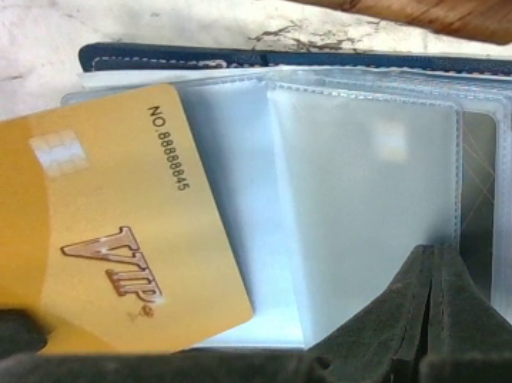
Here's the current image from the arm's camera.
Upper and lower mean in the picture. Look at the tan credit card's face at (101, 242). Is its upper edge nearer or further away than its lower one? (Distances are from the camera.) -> nearer
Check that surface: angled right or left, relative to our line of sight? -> right
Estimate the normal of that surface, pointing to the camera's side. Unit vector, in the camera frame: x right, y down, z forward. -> x=0.40, y=0.27, z=-0.88
